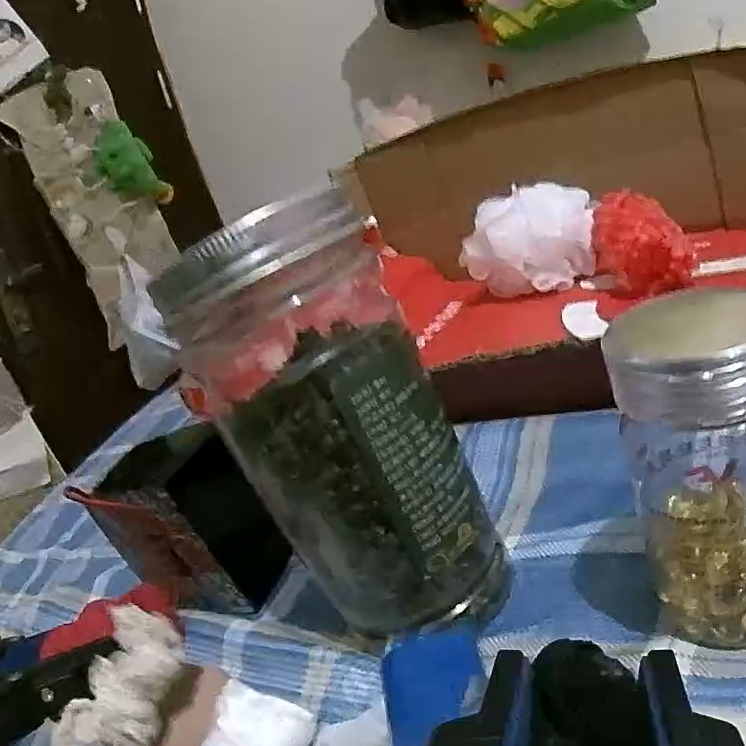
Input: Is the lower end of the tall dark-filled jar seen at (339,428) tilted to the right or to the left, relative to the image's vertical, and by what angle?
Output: right by 26°
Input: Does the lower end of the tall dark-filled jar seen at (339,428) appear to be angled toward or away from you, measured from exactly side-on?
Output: away
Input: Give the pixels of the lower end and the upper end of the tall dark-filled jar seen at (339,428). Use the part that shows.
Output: (449,635) and (247,215)
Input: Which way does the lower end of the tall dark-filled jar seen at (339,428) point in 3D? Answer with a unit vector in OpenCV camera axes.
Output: x=0.39, y=0.88, z=0.27
